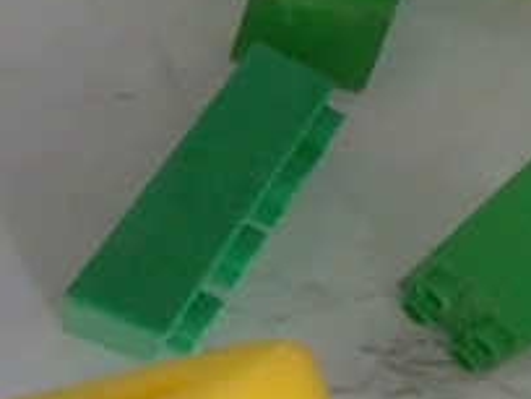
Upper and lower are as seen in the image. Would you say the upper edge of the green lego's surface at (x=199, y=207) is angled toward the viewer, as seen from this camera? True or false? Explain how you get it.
Normal (right, down, forward): (0.08, -0.33, -0.94)
Result: false
